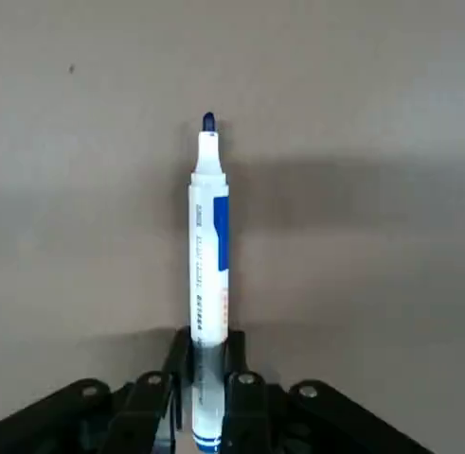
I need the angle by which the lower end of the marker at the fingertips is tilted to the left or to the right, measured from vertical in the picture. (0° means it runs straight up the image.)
0°.

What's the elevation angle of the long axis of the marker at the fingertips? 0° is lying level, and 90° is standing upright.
0°.

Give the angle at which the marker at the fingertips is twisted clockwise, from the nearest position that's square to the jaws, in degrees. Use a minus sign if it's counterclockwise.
1

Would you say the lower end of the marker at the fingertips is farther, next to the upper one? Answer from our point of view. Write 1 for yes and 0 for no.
1

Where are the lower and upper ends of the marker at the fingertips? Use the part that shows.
(208, 451) and (209, 112)

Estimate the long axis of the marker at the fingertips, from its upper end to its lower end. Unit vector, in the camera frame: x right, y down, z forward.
x=-0.01, y=0.99, z=0.14

